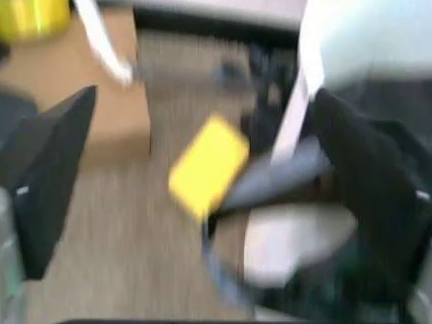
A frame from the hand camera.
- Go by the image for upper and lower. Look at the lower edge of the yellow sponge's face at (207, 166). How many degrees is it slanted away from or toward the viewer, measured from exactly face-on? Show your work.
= Normal (right, down, forward): x=0.25, y=-0.47, z=-0.85
Result: 28° toward
